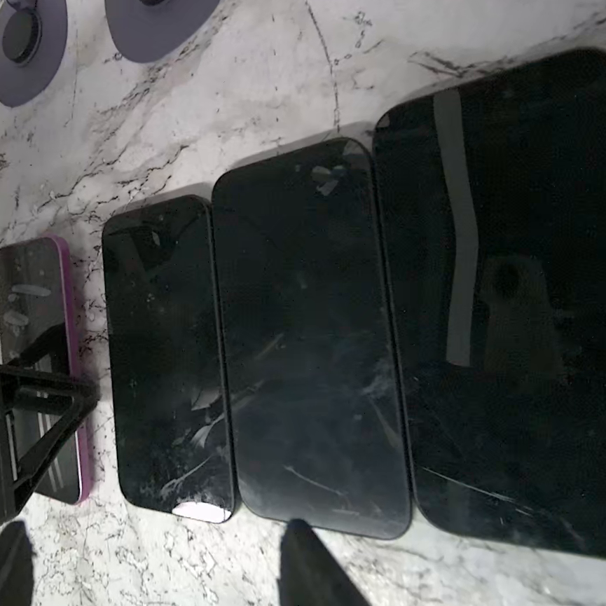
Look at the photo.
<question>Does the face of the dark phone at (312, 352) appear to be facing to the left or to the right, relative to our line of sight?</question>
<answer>To the left.</answer>
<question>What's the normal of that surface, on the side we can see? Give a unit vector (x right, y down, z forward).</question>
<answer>(-0.33, 0.02, -0.95)</answer>
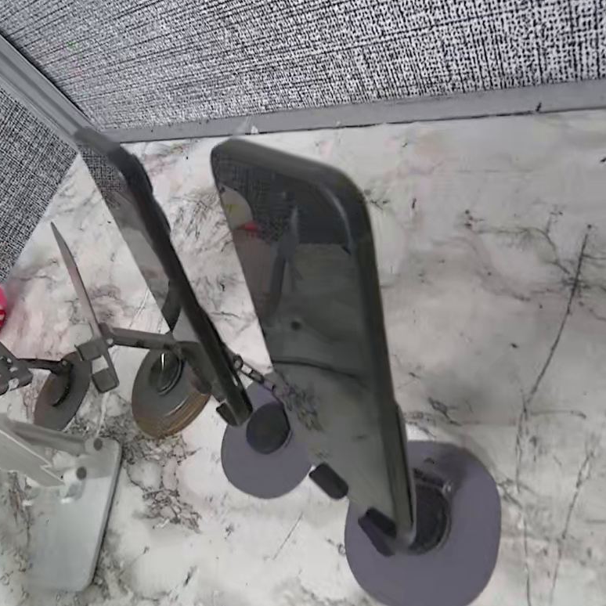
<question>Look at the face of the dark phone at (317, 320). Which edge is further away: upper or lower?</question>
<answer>The lower edge.</answer>
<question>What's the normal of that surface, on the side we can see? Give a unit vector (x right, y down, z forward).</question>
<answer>(-0.77, 0.48, -0.42)</answer>
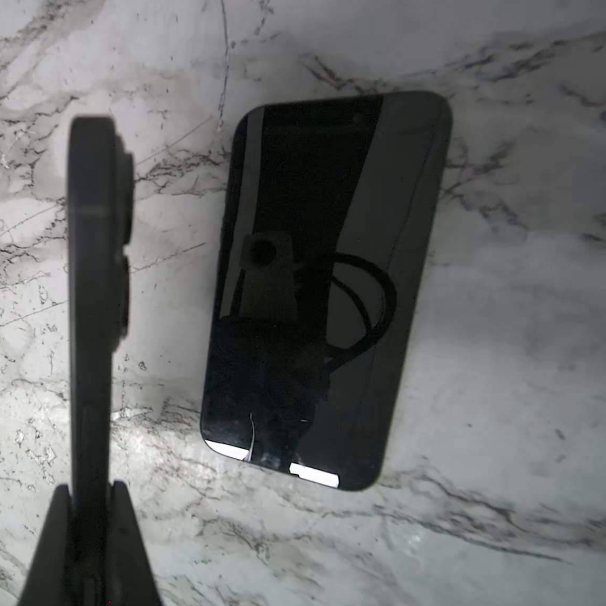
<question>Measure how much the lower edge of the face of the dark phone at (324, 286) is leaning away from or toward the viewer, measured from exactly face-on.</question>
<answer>Away from the viewer by 4°.</answer>
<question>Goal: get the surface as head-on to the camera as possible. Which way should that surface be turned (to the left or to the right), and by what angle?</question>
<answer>Turn it to the left by 8°.</answer>
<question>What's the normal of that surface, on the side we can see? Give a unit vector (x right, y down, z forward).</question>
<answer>(0.09, 0.11, -0.99)</answer>
